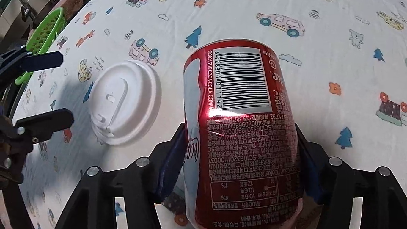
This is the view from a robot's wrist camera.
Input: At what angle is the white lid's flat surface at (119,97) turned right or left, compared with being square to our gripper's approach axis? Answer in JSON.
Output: {"direction": "left", "degrees": 8}
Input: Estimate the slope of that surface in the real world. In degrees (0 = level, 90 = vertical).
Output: 1 deg
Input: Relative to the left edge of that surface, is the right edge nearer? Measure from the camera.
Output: yes
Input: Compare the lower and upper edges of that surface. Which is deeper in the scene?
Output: the upper edge
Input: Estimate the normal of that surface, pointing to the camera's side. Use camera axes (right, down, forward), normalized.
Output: (-0.27, -0.32, -0.91)
